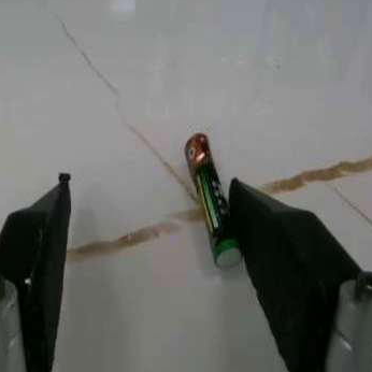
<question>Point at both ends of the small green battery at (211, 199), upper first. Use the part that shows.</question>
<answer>(193, 135) and (229, 265)</answer>
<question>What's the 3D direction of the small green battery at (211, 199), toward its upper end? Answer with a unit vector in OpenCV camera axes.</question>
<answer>x=-0.25, y=-0.77, z=0.59</answer>
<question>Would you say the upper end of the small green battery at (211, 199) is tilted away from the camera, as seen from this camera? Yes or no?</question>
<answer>Yes</answer>
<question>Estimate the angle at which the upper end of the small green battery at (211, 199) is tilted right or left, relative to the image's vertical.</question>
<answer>16 degrees left</answer>
